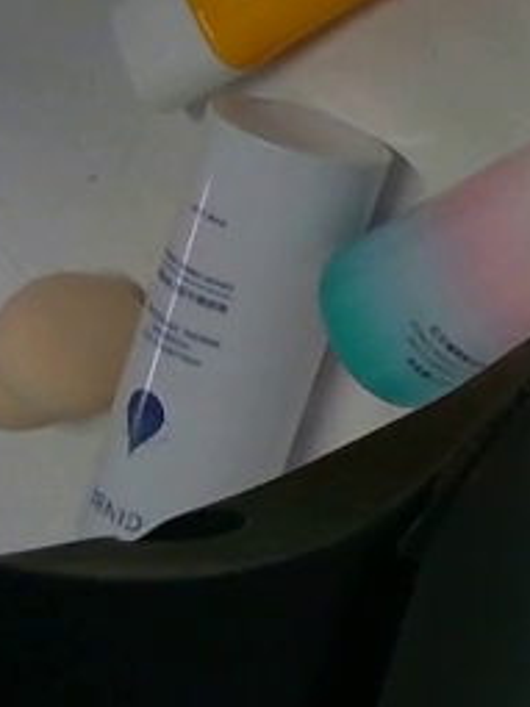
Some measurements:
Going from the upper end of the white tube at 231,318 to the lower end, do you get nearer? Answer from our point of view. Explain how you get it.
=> Ends: lower 152,548; upper 304,106
Axis, upper to lower (right, down, forward): x=-0.26, y=0.87, z=0.42
Result: no
